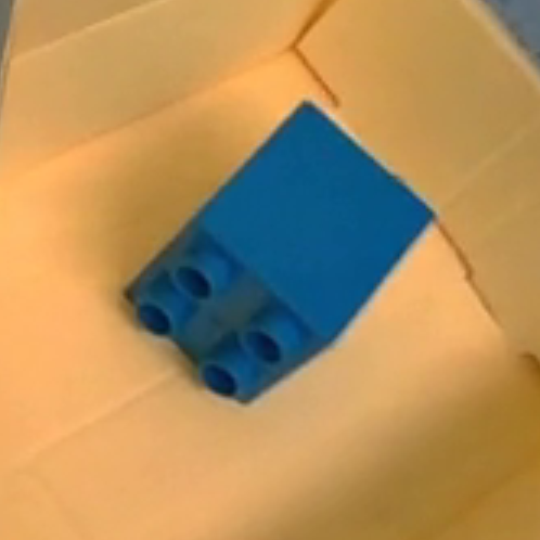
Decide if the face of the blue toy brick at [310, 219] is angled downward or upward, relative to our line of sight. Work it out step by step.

Normal (right, down, forward): x=0.44, y=-0.41, z=-0.80
Result: Upward

